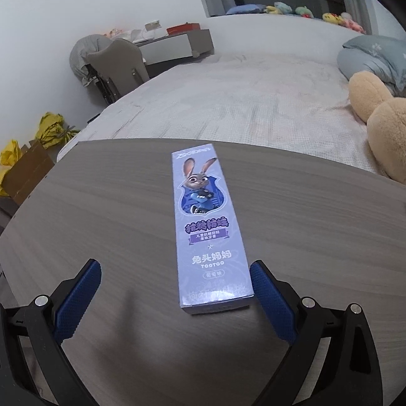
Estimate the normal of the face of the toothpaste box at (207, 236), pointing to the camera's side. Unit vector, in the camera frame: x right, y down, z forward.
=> x=-0.17, y=-0.61, z=-0.77
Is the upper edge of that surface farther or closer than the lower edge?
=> farther
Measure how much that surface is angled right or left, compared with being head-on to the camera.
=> left by 9°
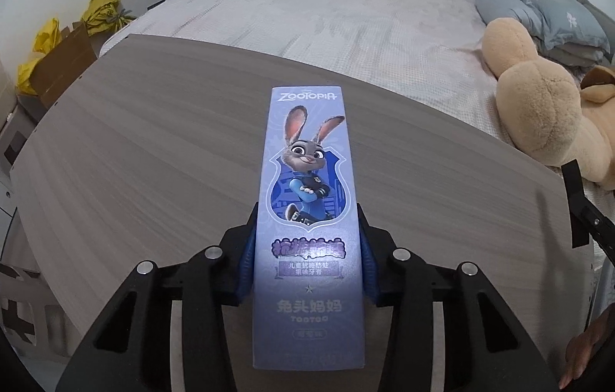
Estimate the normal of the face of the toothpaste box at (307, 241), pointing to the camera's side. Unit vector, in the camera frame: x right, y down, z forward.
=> x=0.01, y=-0.40, z=-0.92
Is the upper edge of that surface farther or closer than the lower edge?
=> farther
